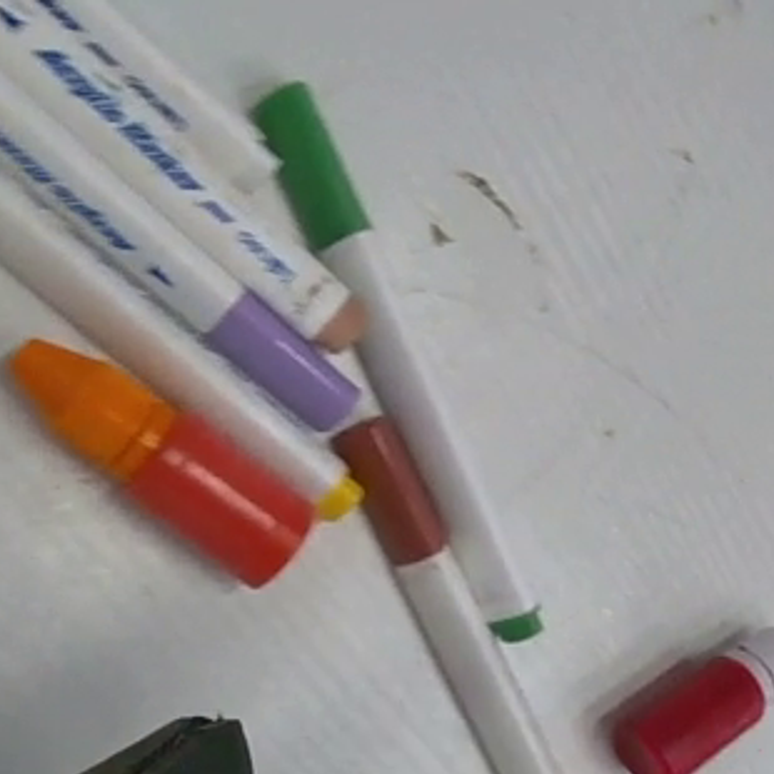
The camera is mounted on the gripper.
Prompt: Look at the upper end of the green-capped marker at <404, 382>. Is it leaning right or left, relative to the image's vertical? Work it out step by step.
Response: Ends: upper <275, 90>; lower <520, 643>
Result: left

